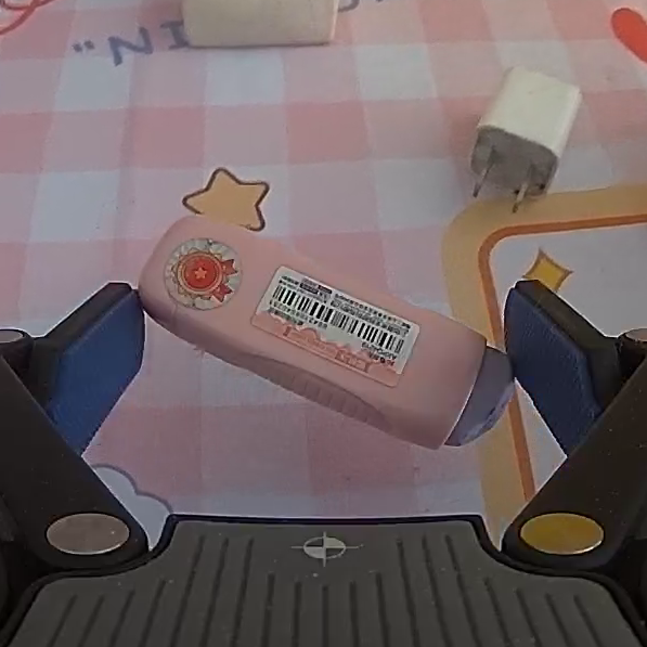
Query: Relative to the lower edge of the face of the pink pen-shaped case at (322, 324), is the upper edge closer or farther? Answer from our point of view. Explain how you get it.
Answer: Normal (right, down, forward): (0.03, -0.26, -0.96)
Result: Farther
